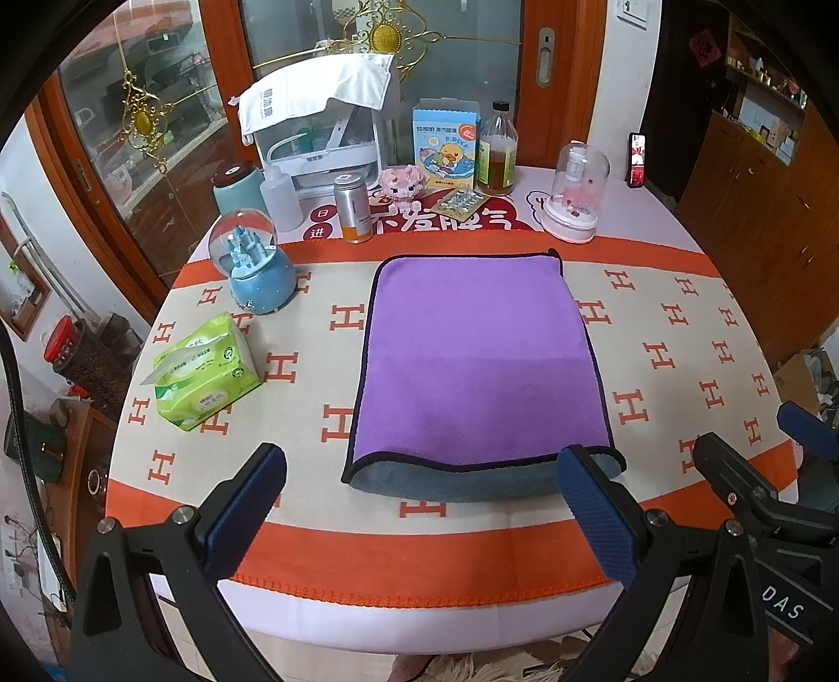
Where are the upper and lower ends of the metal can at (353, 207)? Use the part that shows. (349, 172) and (358, 243)
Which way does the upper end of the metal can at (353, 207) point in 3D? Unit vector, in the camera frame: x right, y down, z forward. (-0.01, -0.67, -0.74)
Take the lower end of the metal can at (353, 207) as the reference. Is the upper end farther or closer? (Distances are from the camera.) Closer.
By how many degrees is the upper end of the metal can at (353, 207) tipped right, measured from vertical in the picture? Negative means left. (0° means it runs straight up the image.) -7
